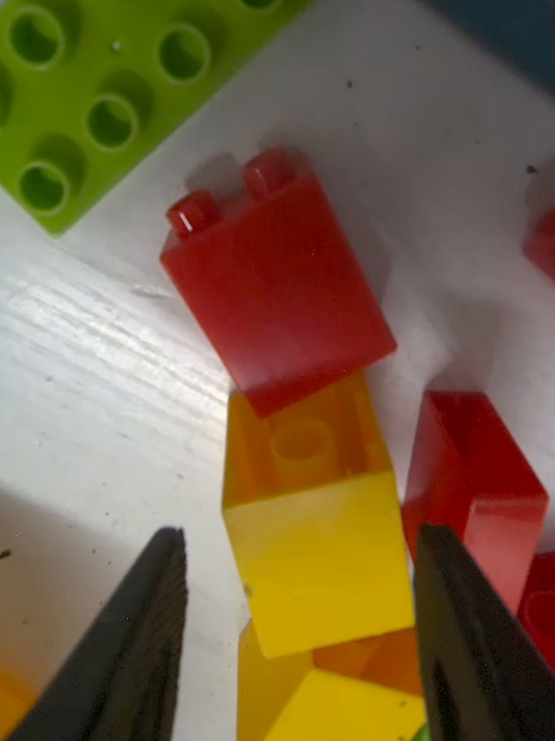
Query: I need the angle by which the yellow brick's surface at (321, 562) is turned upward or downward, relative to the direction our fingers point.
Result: 8 degrees up
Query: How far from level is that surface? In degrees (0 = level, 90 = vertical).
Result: 2 degrees
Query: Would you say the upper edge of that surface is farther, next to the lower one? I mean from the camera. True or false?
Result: false
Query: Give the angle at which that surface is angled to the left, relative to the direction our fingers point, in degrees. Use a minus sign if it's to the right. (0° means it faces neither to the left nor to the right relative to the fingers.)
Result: -4
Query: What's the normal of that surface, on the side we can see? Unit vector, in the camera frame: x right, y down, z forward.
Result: (0.02, 0.52, -0.86)
